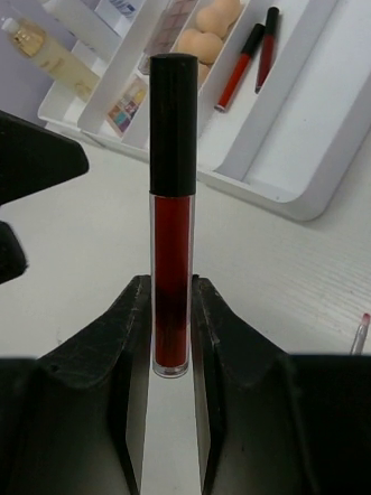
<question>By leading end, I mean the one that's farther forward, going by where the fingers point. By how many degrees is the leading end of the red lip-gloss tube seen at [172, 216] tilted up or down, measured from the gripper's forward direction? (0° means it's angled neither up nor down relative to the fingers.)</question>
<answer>63 degrees up</answer>
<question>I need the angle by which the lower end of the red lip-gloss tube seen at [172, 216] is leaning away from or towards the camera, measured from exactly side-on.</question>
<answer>24 degrees away from the camera</answer>
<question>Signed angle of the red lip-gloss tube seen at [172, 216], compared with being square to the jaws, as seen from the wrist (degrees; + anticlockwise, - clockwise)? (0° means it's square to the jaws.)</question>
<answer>-1</answer>
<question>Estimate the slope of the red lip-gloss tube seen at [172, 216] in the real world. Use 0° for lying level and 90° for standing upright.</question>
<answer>36 degrees</answer>
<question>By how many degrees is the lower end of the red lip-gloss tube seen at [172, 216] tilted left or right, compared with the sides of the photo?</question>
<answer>0 degrees</answer>
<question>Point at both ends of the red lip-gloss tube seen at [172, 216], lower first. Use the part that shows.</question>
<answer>[171, 376] and [172, 54]</answer>
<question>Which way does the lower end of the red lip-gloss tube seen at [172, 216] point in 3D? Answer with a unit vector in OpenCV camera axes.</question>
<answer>[-0.02, 0.91, 0.42]</answer>
